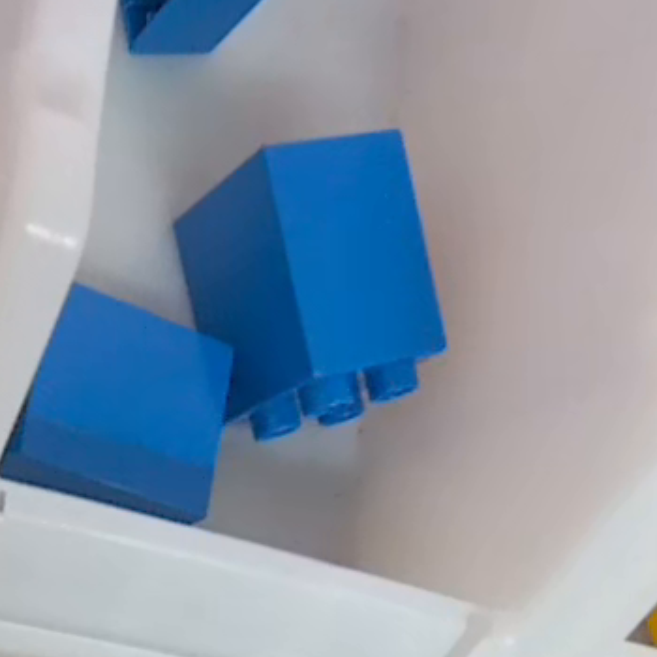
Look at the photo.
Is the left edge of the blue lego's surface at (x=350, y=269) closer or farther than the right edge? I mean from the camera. Closer.
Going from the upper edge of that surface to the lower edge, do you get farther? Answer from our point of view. No.
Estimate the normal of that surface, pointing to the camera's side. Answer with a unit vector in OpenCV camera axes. (0.57, -0.29, -0.77)
